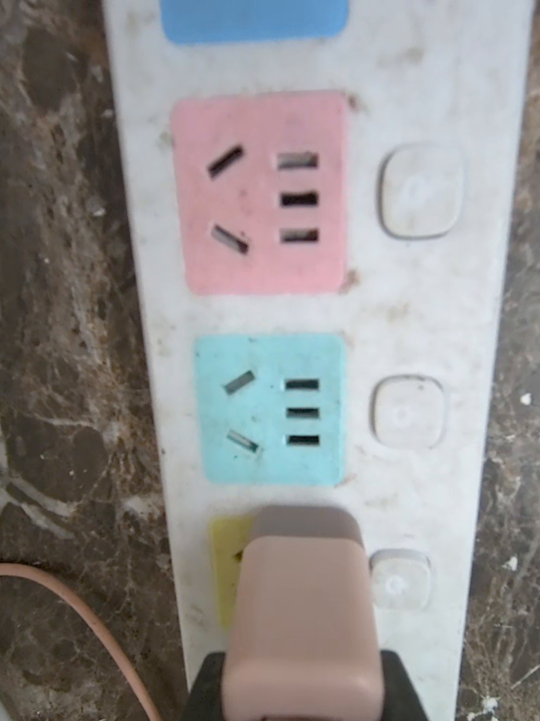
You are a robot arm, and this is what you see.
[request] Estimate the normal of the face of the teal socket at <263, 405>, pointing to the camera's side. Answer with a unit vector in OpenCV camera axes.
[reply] (-0.14, 0.23, -0.96)
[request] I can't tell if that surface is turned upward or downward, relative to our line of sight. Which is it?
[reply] Down.
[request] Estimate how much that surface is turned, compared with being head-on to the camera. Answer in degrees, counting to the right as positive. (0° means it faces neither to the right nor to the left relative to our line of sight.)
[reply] -9
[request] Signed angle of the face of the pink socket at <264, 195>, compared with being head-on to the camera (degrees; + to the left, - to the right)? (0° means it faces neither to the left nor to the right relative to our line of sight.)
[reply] 8
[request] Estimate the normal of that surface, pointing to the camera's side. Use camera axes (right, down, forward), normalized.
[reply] (-0.14, 0.23, -0.96)
